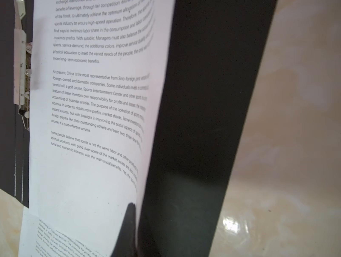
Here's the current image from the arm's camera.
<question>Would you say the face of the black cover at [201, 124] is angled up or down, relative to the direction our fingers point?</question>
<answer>Up</answer>
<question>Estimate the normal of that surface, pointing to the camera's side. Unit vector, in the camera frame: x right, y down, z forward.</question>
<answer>(-0.12, 0.11, -0.99)</answer>
